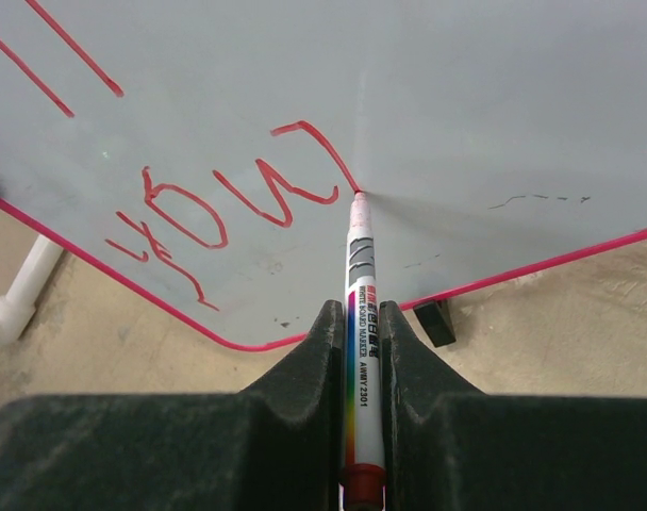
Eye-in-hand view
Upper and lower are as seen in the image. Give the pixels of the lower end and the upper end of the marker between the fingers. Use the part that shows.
(362, 510) and (360, 192)
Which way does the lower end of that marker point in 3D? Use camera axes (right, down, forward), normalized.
x=-0.07, y=0.51, z=-0.86
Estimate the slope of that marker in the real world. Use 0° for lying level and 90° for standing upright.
37 degrees
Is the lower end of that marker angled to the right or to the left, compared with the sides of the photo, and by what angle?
0 degrees
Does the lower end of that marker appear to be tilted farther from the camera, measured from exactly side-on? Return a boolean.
False
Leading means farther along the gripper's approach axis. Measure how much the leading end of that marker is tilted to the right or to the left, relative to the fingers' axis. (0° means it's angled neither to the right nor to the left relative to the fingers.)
1 degree left
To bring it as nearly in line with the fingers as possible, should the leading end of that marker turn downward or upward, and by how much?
Turn it 15 degrees up
